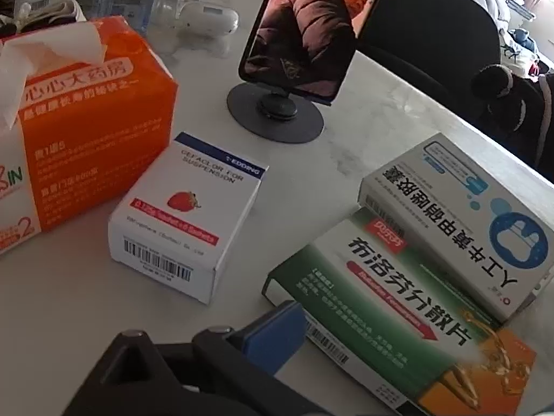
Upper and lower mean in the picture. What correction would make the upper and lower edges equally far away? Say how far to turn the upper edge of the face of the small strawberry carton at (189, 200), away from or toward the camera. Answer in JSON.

{"turn": "toward", "degrees": 44}

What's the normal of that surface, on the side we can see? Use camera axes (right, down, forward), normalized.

[0.27, -0.68, -0.68]

